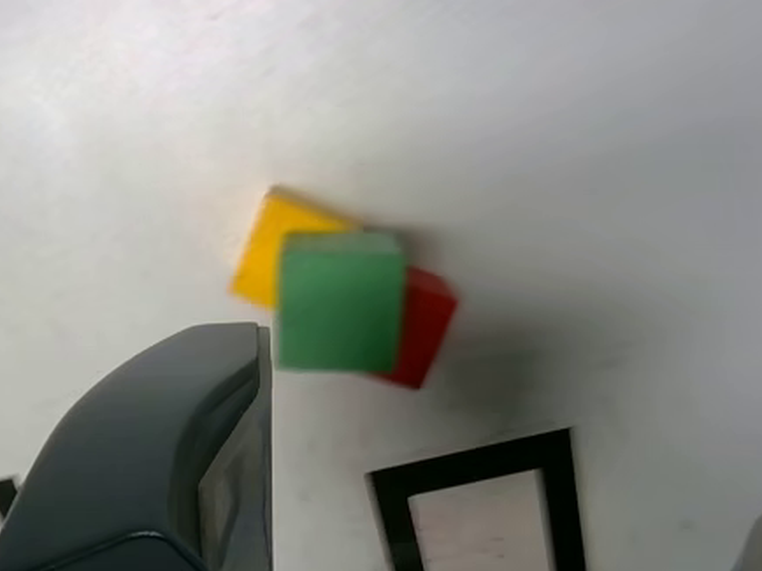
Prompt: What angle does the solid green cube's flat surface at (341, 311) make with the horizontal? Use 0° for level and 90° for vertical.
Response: 3 deg.

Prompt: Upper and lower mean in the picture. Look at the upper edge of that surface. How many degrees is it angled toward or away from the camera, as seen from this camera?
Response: 14 deg toward.

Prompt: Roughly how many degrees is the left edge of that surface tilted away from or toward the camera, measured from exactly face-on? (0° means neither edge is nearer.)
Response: 2 deg toward.

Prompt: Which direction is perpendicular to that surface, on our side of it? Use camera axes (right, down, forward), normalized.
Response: (0.09, 0.20, -0.97)

